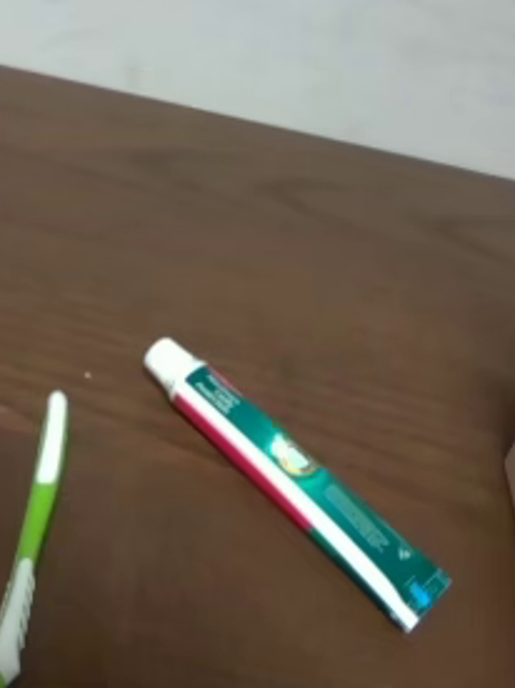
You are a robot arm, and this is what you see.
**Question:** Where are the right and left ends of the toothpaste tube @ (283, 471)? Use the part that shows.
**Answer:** (430, 608) and (151, 348)

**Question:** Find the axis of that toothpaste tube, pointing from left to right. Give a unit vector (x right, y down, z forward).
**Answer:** x=0.72, y=0.61, z=-0.33

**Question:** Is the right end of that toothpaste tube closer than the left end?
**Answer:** yes

